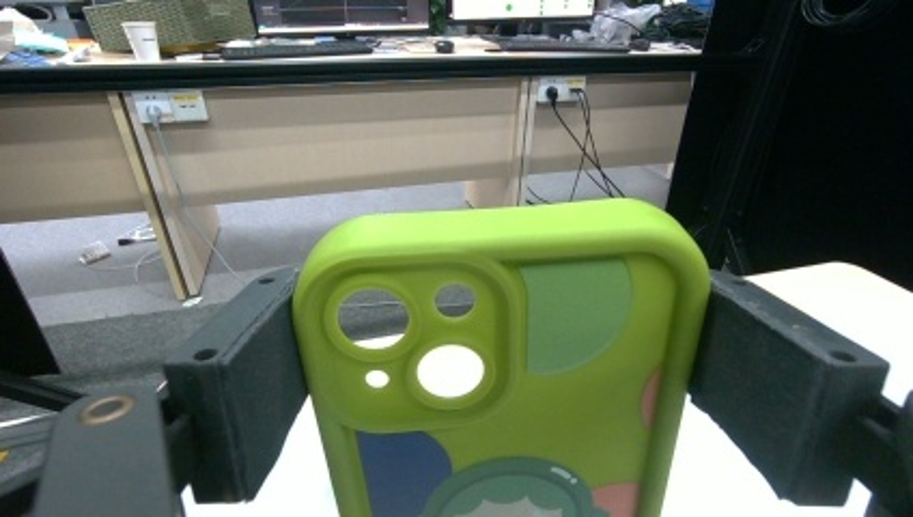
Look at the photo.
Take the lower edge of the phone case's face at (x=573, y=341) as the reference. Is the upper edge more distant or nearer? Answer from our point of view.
Nearer.
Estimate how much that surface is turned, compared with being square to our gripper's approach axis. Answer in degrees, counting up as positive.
-1
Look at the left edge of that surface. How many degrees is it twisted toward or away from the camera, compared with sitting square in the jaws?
3 deg toward the camera.
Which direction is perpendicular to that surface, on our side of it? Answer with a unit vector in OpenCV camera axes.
(0.06, 0.32, -0.95)
